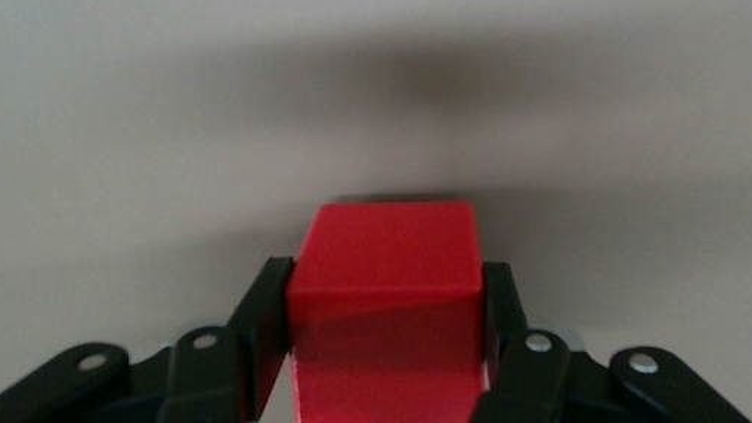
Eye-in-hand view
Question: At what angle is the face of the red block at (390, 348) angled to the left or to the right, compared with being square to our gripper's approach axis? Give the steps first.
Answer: Normal (right, down, forward): (-0.09, 0.40, -0.91)
Fingers: (0.08, -0.32, 0.95)
Result: left by 1°

